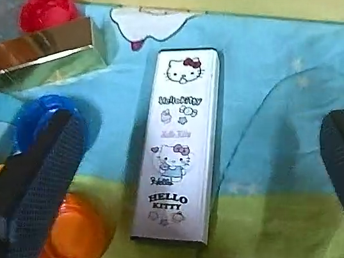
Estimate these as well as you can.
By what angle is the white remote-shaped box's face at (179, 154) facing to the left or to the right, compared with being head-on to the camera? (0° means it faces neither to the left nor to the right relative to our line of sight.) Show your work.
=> Normal (right, down, forward): [-0.24, -0.40, -0.89]
Result: Left by 14 degrees
